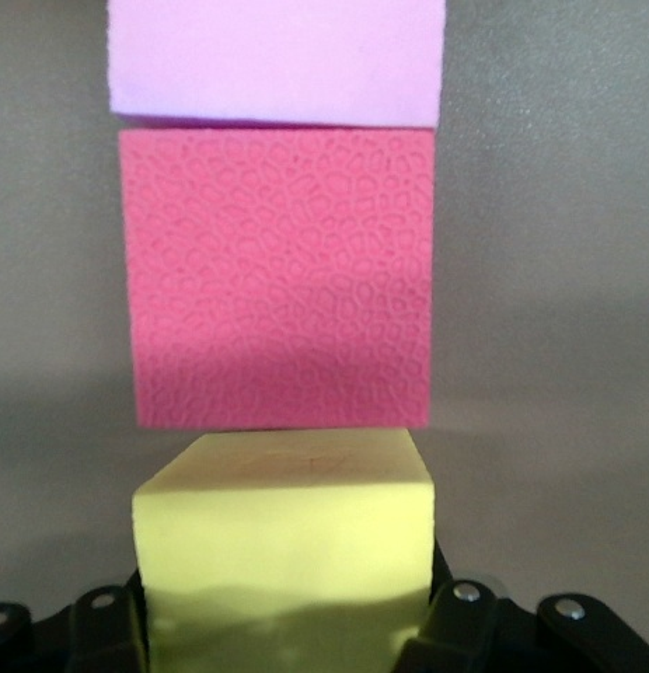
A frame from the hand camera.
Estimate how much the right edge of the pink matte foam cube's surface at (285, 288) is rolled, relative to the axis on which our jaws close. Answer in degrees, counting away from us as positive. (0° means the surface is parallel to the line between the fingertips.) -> 0
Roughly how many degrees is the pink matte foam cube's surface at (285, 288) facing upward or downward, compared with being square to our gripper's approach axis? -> 1 deg down
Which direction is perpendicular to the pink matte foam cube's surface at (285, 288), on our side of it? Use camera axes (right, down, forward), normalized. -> (-0.01, 0.14, -0.99)
